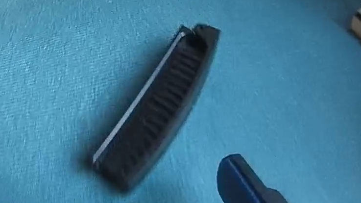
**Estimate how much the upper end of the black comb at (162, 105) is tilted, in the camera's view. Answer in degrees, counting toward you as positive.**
-27

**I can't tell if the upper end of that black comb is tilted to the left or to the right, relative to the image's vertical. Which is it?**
Right.

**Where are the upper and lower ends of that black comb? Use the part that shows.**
(207, 22) and (113, 186)

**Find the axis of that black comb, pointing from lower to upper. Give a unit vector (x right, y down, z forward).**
(0.43, -0.78, 0.45)

